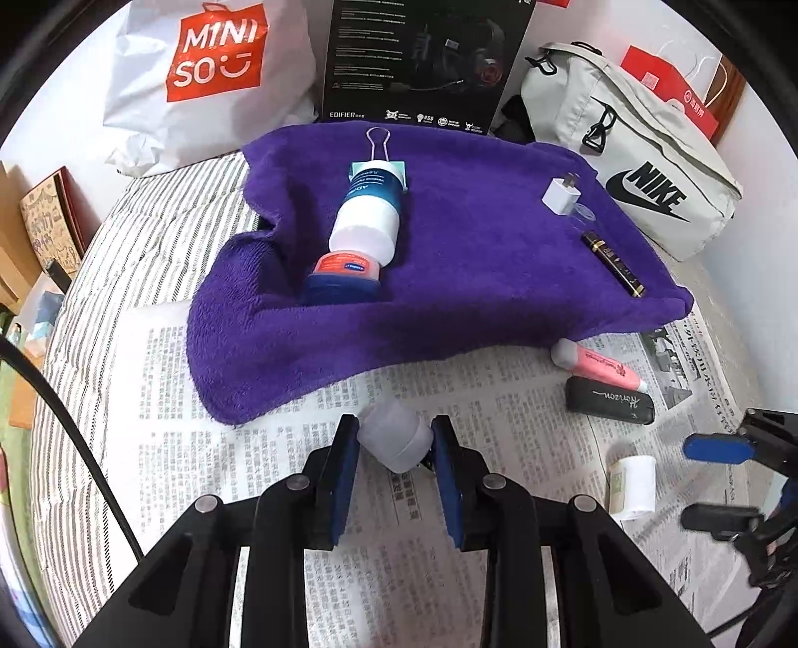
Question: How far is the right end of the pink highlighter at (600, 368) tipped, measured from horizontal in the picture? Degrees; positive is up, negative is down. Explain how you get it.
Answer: Ends: right (648, 388); left (551, 348)
Result: -22

